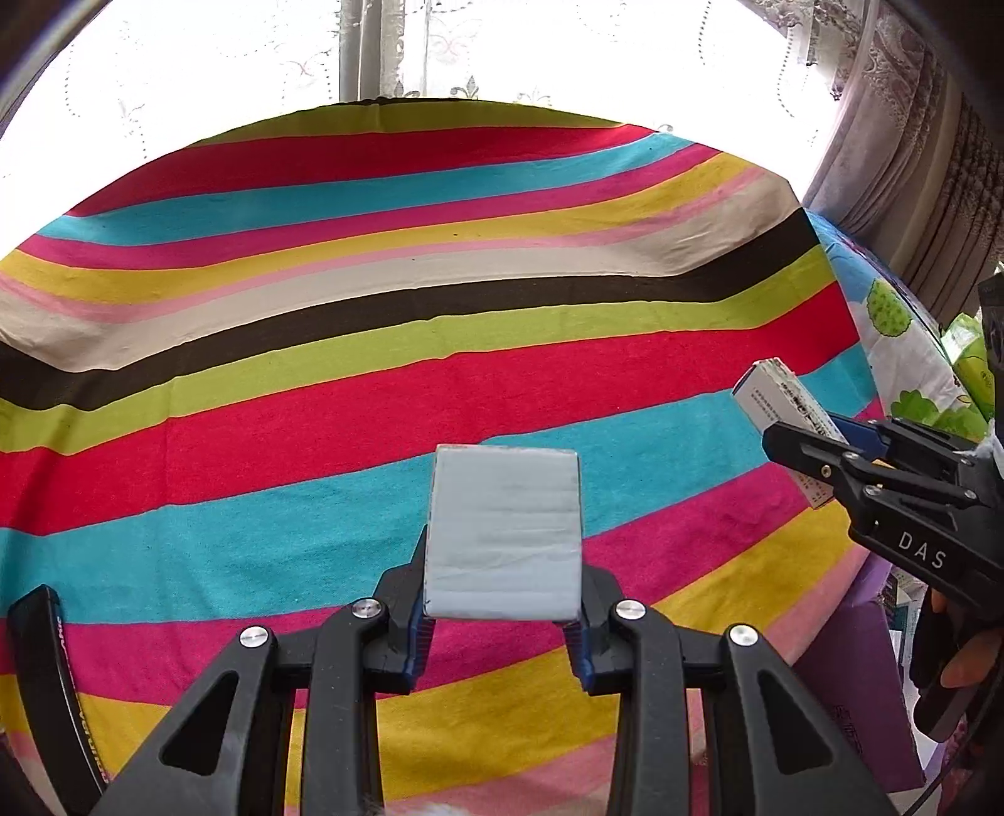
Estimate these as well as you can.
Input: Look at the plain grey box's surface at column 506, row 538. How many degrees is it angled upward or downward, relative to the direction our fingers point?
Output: Upward by 42 degrees
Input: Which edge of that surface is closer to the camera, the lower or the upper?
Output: The lower edge
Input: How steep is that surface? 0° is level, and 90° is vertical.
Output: 12 degrees
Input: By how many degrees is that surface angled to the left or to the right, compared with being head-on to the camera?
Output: To the right by 3 degrees
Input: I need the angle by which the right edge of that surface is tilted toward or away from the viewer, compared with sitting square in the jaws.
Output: 0 degrees
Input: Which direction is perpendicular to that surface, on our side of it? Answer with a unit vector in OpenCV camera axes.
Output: [0.04, -0.50, -0.86]
